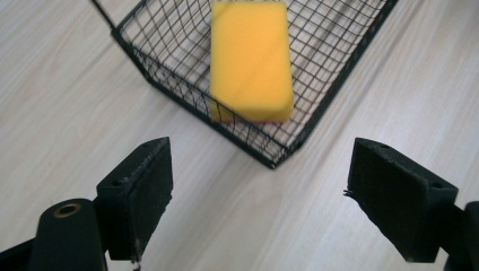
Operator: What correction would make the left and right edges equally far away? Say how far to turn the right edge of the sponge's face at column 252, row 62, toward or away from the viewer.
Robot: Turn it 4 deg toward the viewer.
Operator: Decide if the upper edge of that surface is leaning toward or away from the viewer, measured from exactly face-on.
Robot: Away.
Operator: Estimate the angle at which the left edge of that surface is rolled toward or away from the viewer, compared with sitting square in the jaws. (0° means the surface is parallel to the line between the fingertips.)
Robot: 1 deg toward.
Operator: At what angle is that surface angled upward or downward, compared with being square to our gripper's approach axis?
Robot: 33 deg up.
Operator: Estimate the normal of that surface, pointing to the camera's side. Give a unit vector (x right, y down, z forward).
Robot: [0.01, -0.26, -0.97]
